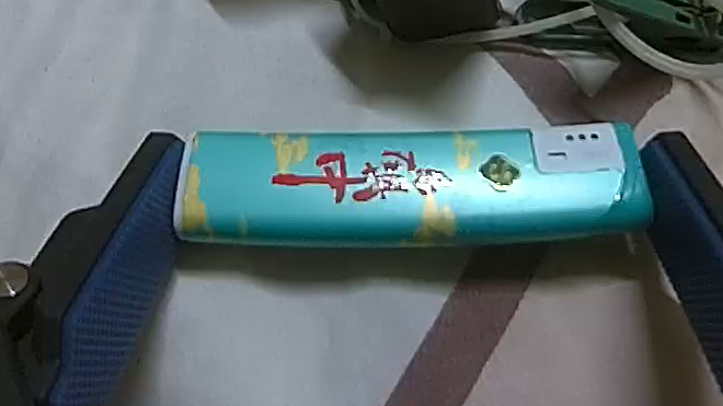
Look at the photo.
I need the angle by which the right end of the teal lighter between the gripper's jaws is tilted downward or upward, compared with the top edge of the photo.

2 degrees up

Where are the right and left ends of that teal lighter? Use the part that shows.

(653, 175) and (171, 188)

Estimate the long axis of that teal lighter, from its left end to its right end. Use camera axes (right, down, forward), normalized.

[1.00, -0.01, -0.03]

